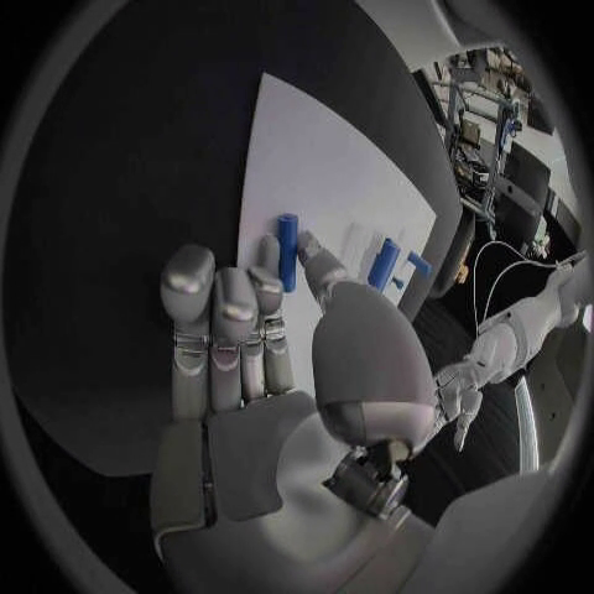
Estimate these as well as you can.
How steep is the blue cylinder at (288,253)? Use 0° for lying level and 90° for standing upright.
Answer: 6°
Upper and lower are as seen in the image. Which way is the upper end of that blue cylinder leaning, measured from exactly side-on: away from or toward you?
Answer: Toward
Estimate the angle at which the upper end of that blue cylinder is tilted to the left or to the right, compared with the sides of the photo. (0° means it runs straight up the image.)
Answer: 2° left
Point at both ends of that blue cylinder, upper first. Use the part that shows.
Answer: (286,214) and (289,291)
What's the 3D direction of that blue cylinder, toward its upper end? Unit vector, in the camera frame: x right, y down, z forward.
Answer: x=0.00, y=-0.68, z=-0.73
